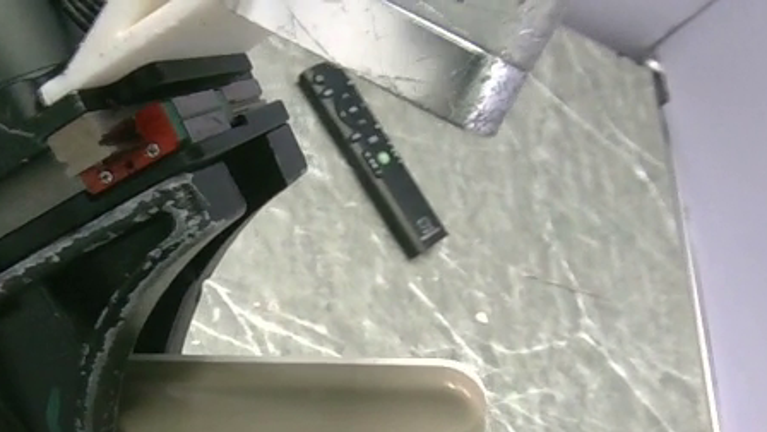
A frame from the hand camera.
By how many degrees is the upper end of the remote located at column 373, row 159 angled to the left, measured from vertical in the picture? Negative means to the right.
32
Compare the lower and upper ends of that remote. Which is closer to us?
the lower end
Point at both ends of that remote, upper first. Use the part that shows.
column 313, row 65 and column 429, row 247
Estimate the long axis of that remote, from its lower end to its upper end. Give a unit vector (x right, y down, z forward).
x=-0.55, y=-0.83, z=0.07
